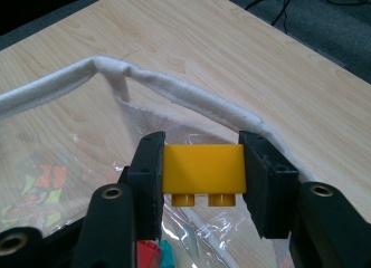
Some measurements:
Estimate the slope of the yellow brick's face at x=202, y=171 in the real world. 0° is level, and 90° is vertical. 13°
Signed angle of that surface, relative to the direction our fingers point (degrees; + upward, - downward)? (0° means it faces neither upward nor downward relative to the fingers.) 33
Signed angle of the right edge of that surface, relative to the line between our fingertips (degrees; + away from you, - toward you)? 0
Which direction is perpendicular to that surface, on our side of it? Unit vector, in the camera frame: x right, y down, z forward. [0.03, -0.27, -0.96]
